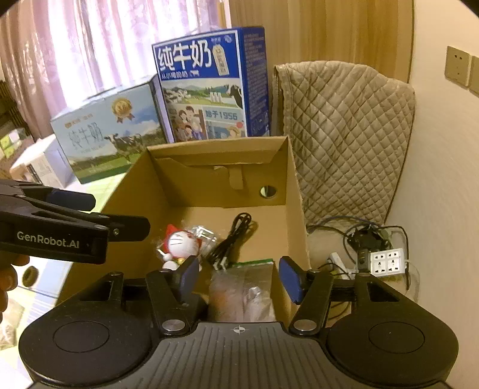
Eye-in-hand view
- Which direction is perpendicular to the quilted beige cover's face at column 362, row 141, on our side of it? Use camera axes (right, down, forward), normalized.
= (0.00, 0.57, -0.82)
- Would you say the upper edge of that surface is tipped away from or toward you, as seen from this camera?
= Toward.
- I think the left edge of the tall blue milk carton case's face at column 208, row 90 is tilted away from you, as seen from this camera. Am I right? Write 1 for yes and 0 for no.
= 1
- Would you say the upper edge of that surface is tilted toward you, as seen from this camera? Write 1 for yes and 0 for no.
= 1
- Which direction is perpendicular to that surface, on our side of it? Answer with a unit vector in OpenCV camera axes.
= (-0.50, 0.61, -0.62)
